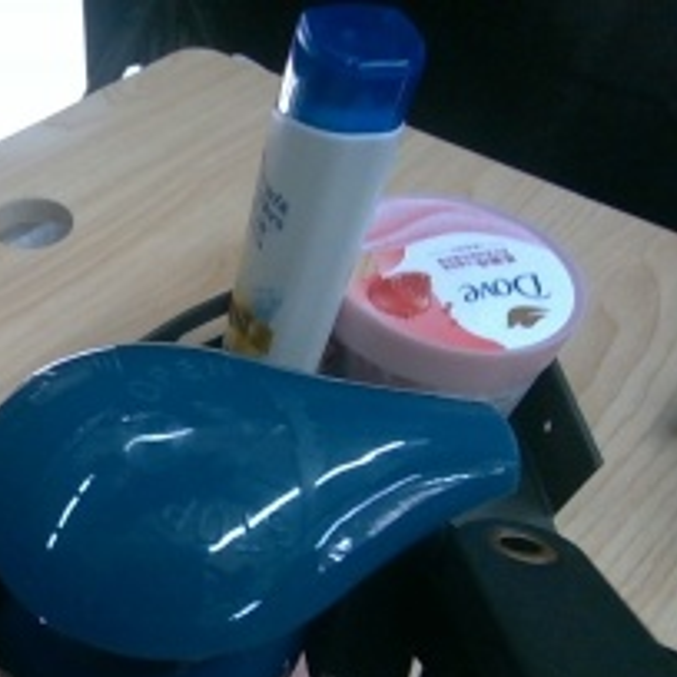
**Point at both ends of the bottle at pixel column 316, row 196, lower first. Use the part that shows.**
column 269, row 362 and column 370, row 5

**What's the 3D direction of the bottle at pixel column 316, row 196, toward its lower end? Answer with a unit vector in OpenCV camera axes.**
(-0.24, 0.72, 0.65)

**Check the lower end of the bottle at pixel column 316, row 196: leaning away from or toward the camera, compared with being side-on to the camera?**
Away

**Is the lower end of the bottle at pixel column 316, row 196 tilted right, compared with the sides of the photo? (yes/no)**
No

